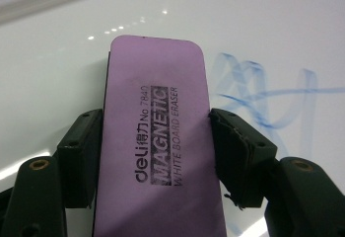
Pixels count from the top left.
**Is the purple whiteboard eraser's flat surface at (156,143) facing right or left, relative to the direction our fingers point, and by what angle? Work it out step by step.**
Normal (right, down, forward): x=0.25, y=-0.38, z=-0.89
Fingers: x=-0.16, y=-0.30, z=0.94
Result: 7° right

